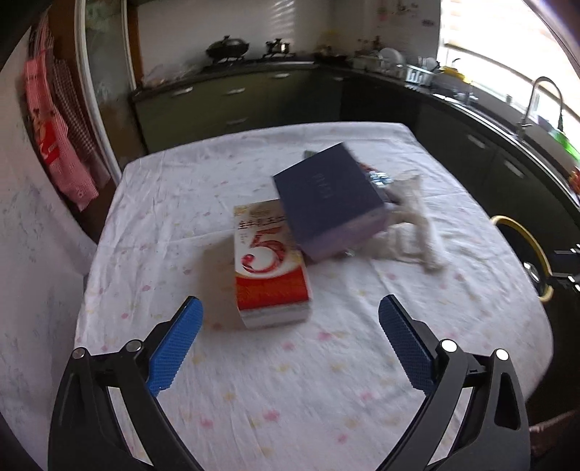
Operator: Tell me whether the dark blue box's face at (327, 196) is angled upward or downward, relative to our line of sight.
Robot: upward
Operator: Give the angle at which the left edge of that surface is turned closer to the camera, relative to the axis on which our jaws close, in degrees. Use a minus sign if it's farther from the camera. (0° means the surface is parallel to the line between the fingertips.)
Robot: -22
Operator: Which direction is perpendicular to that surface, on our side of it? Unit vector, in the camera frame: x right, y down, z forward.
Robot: [-0.35, -0.36, -0.87]
